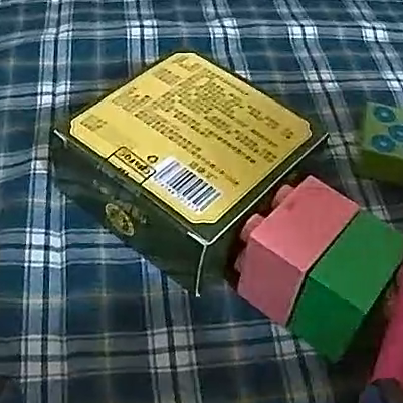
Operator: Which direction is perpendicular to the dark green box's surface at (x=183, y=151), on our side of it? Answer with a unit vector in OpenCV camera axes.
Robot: x=0.09, y=-0.63, z=-0.77
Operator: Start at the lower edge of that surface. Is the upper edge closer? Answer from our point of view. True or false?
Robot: False
